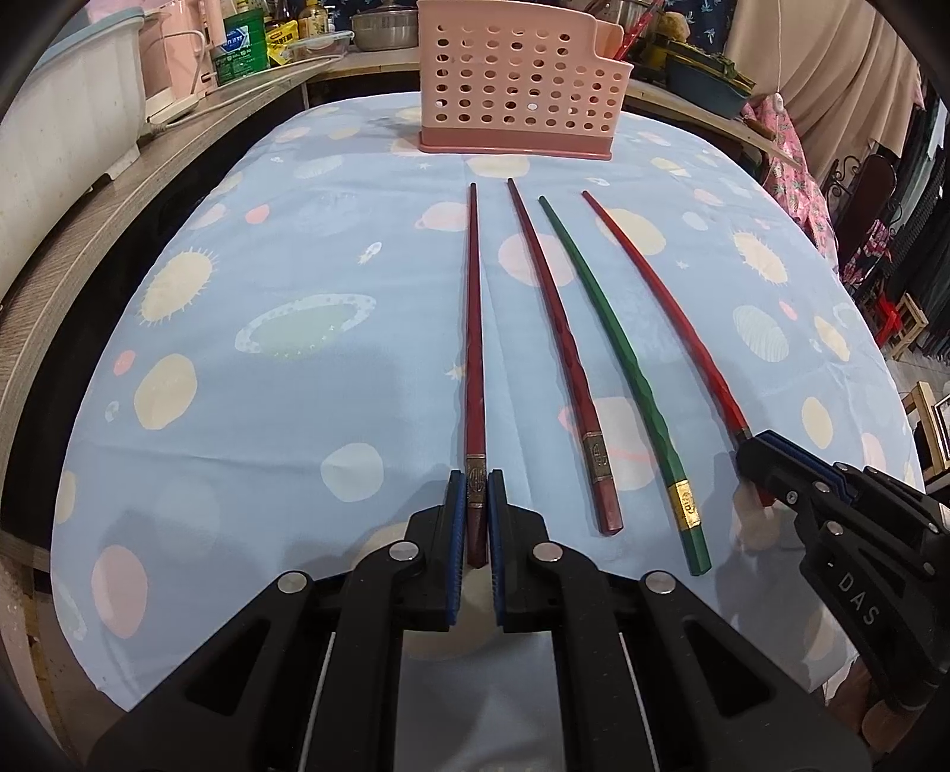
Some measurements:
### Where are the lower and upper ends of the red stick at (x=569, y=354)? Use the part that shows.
(x=612, y=534) and (x=508, y=178)

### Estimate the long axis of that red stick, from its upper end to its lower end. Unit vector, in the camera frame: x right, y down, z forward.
[0.10, 0.86, -0.50]

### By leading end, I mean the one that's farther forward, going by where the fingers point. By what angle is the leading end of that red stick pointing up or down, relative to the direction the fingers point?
up by 44 deg

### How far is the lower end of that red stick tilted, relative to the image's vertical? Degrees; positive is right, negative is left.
16

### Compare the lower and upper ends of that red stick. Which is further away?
the upper end

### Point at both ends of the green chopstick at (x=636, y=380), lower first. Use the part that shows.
(x=702, y=574) and (x=540, y=197)

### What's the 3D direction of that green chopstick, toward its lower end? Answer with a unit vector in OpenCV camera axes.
[0.18, 0.85, -0.50]

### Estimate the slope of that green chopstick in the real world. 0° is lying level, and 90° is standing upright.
0 deg

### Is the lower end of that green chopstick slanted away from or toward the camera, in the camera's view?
toward the camera

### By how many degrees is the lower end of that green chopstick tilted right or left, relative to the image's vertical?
right by 23 deg

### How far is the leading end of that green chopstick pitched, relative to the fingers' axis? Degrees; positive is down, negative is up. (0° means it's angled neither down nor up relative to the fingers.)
-44

